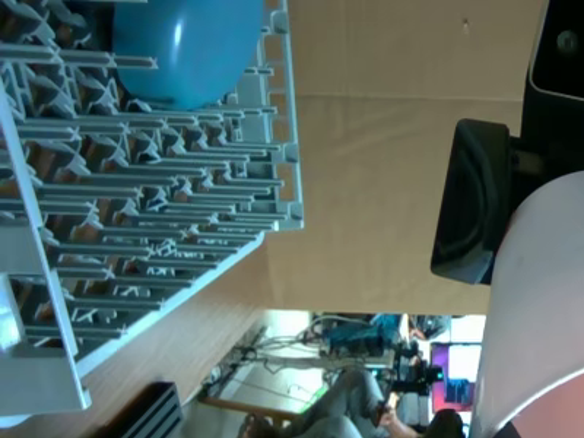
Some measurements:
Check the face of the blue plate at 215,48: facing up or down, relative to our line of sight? Down
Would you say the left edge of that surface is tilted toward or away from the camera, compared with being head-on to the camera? Toward
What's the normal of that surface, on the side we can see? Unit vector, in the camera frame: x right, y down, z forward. [0.84, 0.47, -0.27]
